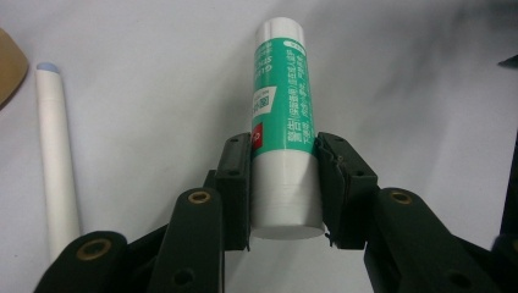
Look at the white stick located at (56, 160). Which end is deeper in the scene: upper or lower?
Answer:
upper
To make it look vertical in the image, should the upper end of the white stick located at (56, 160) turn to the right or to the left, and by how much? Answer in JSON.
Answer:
{"turn": "right", "degrees": 6}
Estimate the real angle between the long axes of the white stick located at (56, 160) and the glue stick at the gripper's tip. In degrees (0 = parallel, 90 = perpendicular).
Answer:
22°
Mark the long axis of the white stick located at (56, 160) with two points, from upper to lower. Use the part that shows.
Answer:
(47, 63) and (66, 257)
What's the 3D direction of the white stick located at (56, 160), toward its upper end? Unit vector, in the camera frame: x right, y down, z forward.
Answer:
[-0.33, -0.89, 0.31]
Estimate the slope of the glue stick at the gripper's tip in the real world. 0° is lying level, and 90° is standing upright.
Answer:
3°
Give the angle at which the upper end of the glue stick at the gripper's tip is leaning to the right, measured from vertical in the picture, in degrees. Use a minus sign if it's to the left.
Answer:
-1
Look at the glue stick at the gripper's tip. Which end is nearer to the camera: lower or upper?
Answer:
lower
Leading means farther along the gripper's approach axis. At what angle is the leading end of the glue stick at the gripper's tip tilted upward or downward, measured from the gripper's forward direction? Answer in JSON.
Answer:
{"direction": "up", "degrees": 47}
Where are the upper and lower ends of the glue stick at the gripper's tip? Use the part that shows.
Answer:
(281, 17) and (284, 238)
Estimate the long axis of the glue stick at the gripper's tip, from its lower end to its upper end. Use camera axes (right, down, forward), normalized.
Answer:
[0.03, -0.90, 0.43]
